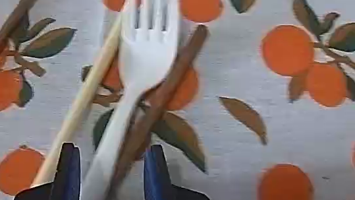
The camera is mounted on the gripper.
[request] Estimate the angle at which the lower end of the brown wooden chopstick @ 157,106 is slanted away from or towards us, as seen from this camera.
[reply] Towards us by 27 deg
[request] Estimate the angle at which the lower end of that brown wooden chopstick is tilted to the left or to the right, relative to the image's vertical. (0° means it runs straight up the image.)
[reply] To the left by 31 deg
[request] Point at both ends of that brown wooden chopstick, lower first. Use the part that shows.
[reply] 109,186 and 204,25
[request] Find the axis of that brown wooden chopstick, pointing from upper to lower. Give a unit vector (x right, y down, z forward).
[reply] x=-0.43, y=0.77, z=-0.47
